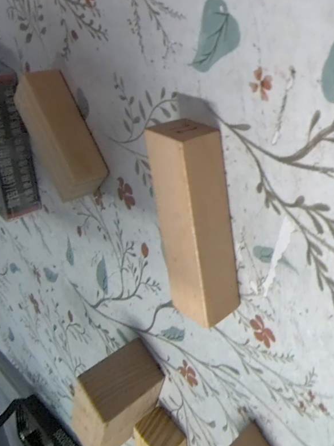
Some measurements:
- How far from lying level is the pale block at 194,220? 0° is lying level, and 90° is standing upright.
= 0 degrees
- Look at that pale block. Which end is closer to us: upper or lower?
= Upper
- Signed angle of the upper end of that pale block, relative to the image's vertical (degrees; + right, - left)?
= -7
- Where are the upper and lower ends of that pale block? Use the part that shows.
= 182,119 and 207,328
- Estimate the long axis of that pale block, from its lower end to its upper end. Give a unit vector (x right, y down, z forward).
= x=-0.17, y=-0.86, z=-0.47
